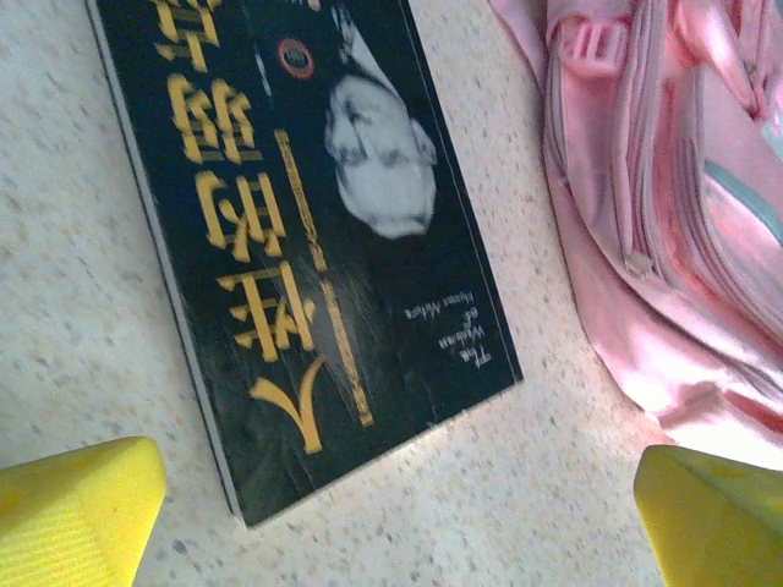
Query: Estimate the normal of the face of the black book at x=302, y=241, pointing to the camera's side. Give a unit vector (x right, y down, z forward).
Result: x=0.56, y=-0.19, z=-0.80
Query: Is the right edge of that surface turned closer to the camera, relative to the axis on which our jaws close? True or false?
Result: false
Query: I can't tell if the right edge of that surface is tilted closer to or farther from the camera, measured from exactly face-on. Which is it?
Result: farther
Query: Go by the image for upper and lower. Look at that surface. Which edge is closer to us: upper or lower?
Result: lower
